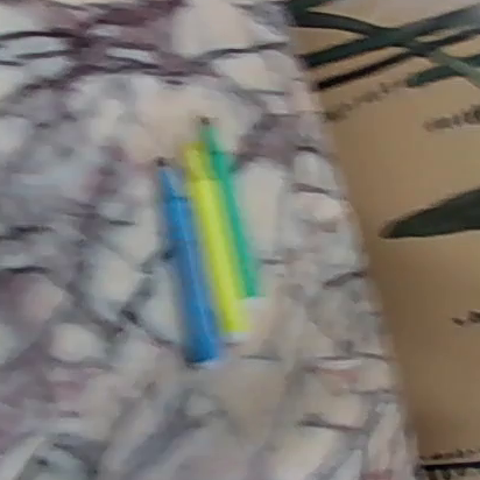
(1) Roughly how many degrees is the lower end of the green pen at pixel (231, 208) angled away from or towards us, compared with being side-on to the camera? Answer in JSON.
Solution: {"direction": "towards", "degrees": 3}
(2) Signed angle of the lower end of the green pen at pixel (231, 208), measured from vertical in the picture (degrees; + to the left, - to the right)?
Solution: -16
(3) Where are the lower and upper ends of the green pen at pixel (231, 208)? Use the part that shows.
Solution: (256, 297) and (206, 118)
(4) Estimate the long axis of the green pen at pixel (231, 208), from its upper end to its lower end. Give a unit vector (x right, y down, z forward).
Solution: [0.27, 0.96, -0.01]
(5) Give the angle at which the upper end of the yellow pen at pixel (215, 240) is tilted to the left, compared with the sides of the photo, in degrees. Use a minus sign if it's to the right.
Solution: 13
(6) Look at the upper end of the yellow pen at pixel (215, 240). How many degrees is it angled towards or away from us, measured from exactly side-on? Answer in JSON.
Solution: {"direction": "away", "degrees": 3}
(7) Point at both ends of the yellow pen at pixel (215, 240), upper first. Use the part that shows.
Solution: (192, 142) and (238, 338)
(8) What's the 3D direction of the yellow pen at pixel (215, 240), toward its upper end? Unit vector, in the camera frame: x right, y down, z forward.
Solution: [-0.23, -0.97, 0.05]
